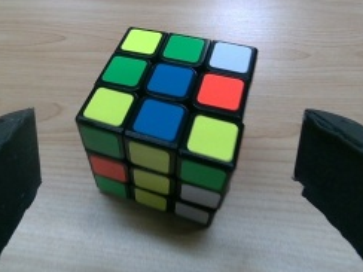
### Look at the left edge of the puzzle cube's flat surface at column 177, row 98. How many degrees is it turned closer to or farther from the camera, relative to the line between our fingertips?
farther by 5 deg

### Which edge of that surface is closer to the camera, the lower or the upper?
lower

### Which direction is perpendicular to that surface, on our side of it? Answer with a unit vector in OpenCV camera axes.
x=0.03, y=-0.50, z=-0.86

